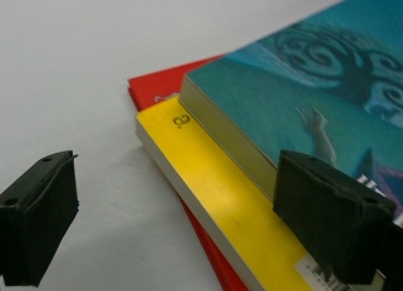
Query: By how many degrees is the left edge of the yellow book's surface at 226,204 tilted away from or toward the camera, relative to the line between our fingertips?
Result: 0 deg
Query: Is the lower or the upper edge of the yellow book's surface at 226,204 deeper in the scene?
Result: upper
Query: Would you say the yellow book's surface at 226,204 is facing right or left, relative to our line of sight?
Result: right
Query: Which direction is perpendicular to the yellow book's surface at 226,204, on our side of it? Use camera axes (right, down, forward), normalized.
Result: (0.15, -0.53, -0.84)
